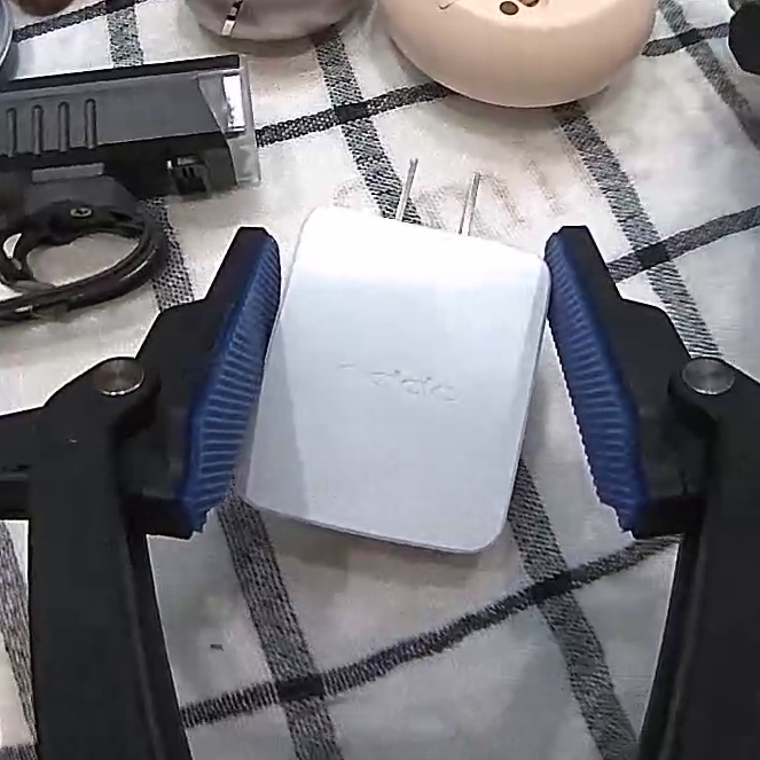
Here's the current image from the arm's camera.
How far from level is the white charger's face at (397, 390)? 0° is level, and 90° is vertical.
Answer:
8°.
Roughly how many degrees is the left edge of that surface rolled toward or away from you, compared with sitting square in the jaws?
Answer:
Toward by 1°.
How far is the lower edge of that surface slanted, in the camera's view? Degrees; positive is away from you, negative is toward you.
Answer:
-7
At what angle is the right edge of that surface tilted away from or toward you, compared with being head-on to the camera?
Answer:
0°.
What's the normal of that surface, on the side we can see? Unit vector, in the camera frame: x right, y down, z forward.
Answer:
[-0.02, -0.13, -0.99]
